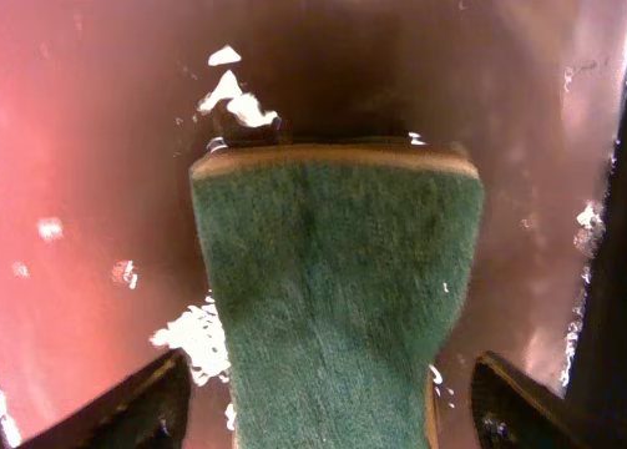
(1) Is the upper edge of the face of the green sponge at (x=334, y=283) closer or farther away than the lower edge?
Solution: Closer.
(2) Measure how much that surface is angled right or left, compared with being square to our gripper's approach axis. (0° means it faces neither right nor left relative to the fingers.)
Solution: 0°.
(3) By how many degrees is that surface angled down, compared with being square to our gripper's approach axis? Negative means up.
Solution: -9
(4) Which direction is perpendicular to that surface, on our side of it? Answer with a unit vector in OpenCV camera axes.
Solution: x=-0.05, y=0.26, z=-0.96
